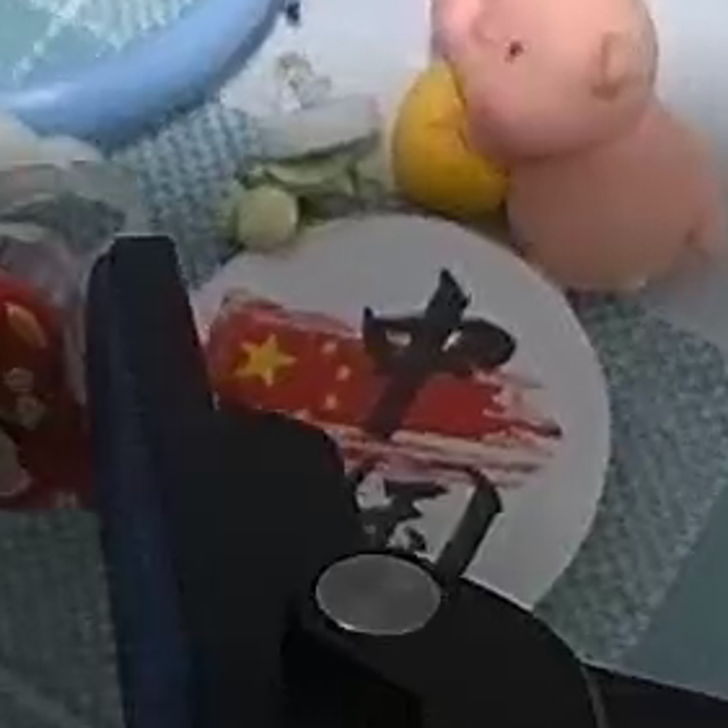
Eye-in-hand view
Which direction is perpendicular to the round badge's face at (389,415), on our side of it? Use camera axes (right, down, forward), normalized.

x=-0.06, y=-0.30, z=-0.95

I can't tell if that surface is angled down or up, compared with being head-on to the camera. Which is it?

up

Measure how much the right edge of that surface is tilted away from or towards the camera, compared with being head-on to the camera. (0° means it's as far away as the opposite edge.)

3° towards the camera

